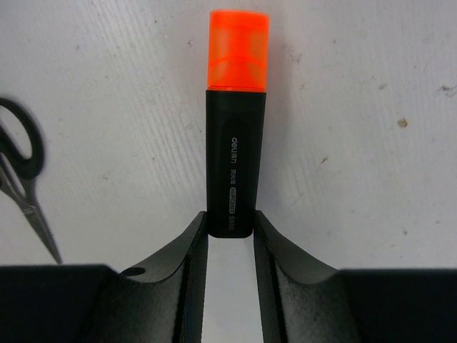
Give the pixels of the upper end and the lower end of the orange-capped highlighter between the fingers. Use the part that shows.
242,10 and 229,238
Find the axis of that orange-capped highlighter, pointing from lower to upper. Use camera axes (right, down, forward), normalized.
[0.05, -0.95, -0.31]
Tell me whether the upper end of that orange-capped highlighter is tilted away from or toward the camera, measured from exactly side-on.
toward
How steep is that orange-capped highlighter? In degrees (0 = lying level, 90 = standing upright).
0°
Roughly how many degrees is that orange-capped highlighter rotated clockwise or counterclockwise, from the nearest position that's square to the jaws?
4° clockwise
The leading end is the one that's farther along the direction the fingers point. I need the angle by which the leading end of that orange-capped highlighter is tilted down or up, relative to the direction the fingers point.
59° up
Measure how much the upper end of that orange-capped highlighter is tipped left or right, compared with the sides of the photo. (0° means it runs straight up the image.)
3° right
